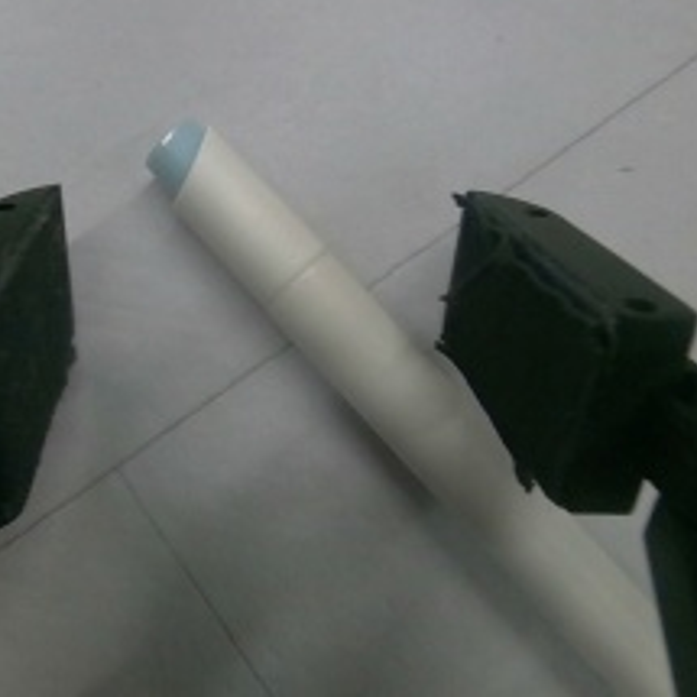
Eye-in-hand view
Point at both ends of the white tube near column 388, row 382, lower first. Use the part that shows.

column 669, row 689 and column 165, row 139

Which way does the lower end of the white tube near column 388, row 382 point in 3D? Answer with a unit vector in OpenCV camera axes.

(0.67, 0.74, 0.10)

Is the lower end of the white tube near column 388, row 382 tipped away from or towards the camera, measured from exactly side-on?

Away from the camera

